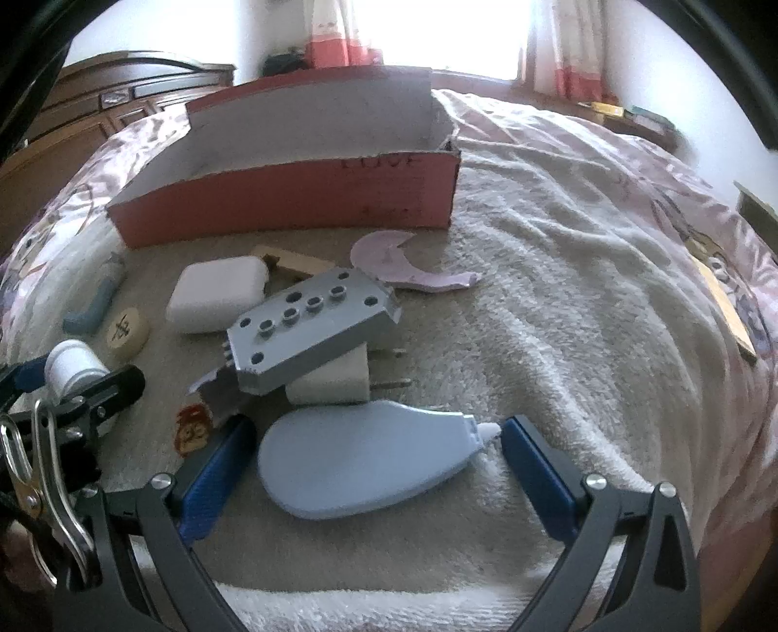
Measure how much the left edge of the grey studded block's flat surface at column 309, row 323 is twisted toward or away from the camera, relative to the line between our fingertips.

8 degrees away from the camera.

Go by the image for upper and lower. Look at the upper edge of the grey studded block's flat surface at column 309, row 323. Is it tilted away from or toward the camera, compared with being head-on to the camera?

Away from the camera.

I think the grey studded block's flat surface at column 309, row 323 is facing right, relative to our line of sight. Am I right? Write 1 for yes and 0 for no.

0

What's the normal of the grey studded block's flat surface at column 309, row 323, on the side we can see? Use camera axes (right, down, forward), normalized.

(-0.11, -0.74, -0.66)

